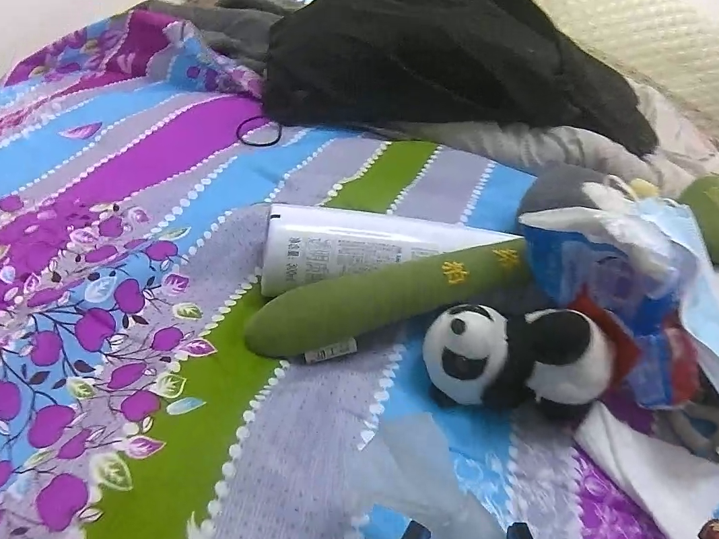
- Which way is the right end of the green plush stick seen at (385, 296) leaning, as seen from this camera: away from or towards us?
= Away
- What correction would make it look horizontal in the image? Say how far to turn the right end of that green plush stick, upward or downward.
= Turn it down by 17°
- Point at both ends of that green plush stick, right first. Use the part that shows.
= (528, 258) and (245, 343)
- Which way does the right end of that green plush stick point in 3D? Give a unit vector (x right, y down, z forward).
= (0.94, -0.27, 0.19)
